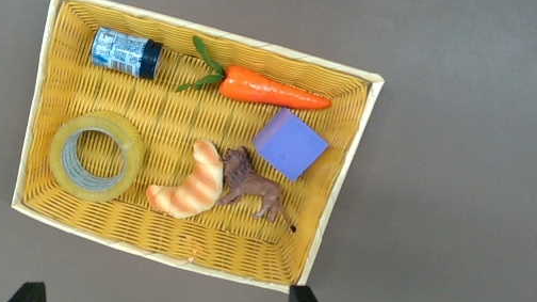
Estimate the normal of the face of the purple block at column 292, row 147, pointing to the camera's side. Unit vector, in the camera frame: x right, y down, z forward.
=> x=0.09, y=0.15, z=-0.99
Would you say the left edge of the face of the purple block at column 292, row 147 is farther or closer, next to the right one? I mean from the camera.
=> Closer.
